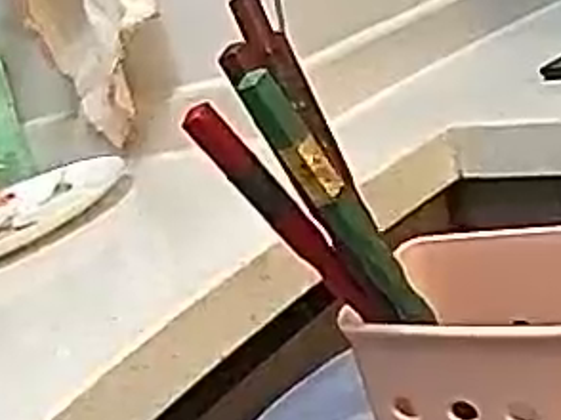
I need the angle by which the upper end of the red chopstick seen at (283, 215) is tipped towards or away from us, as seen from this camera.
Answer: Towards us by 23°
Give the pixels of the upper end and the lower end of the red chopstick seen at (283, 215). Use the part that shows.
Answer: (191, 108) and (378, 322)
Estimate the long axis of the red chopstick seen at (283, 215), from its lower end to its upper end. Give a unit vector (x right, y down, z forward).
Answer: (-0.62, -0.68, -0.38)
